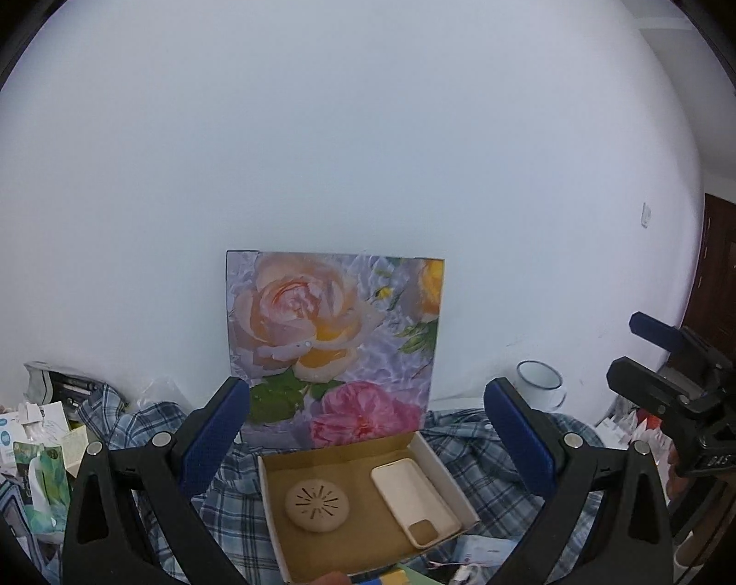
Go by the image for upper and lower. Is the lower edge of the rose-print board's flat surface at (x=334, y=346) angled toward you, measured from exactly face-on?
no

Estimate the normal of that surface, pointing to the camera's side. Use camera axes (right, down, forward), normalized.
[0.23, 0.13, -0.97]

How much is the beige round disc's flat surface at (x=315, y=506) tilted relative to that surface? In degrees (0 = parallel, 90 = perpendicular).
72 degrees

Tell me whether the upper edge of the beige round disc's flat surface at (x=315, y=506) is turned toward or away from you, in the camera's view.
away from me

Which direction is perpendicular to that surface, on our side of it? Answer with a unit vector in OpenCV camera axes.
[0.18, -0.90, -0.39]

